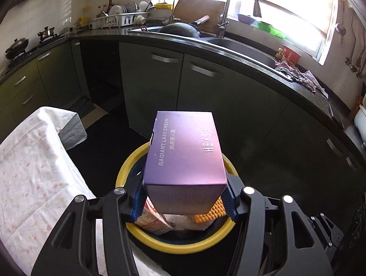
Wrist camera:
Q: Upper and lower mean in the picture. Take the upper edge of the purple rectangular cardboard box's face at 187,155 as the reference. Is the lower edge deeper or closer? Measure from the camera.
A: Closer.
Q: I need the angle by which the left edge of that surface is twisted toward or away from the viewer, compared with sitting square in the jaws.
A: Toward the viewer by 1 degree.
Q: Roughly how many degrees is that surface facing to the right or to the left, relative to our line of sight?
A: To the right by 4 degrees.
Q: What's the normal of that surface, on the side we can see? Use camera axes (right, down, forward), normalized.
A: [0.03, -0.68, -0.74]
